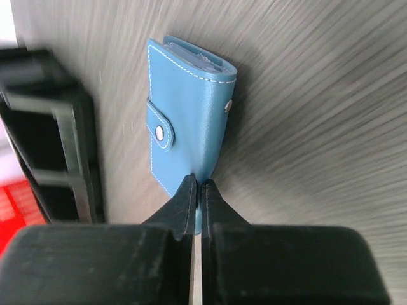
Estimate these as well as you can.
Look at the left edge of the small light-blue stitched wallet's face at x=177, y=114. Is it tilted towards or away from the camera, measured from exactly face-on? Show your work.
Normal (right, down, forward): x=-0.81, y=0.29, z=-0.51
Result: away from the camera
